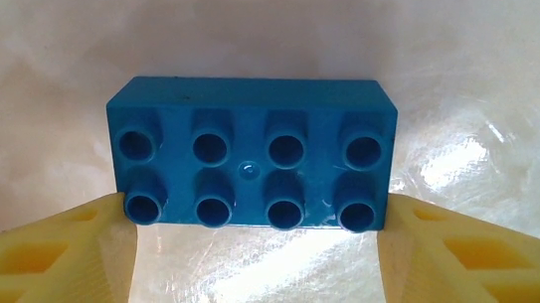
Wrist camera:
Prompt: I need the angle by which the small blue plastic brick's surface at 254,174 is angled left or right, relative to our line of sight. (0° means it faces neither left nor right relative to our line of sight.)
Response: left by 4 degrees

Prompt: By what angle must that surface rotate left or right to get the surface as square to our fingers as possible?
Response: turn it right by 4 degrees

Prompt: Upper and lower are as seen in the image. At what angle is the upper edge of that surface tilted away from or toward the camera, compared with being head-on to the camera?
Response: toward by 29 degrees

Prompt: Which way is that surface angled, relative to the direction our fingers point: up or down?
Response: up

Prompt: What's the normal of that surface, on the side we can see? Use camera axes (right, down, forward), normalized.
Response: (-0.03, 0.43, -0.90)

